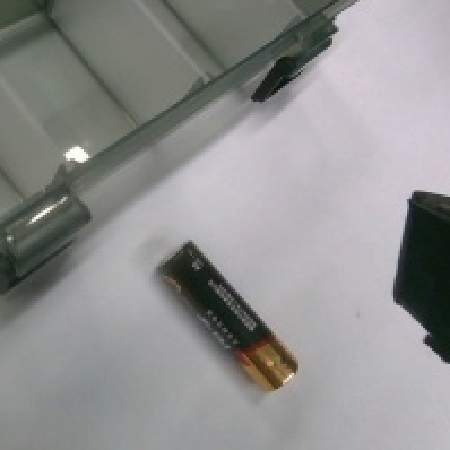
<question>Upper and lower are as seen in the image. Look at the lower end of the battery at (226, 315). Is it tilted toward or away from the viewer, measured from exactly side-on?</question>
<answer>away</answer>
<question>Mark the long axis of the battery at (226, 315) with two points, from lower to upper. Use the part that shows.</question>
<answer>(287, 381) and (172, 255)</answer>
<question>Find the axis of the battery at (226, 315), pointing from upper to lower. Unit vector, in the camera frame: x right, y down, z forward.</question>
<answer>(0.67, 0.73, 0.14)</answer>
